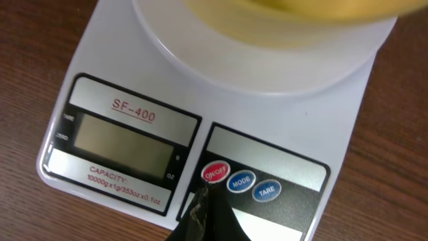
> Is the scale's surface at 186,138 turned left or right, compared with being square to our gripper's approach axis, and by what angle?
Right by 2°
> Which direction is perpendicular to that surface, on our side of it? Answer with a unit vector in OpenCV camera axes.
x=0.02, y=0.01, z=-1.00
